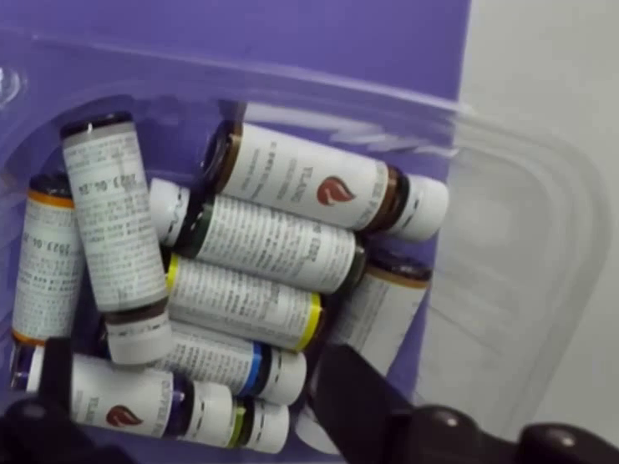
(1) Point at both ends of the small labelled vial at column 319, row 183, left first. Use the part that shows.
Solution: column 207, row 150 and column 443, row 220
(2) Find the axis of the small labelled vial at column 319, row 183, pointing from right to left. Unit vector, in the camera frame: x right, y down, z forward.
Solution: [-0.89, -0.29, -0.36]
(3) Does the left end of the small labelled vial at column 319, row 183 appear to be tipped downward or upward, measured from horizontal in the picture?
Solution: up
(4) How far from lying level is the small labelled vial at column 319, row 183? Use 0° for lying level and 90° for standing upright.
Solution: 0 degrees
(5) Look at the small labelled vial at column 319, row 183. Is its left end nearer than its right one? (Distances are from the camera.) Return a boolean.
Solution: true
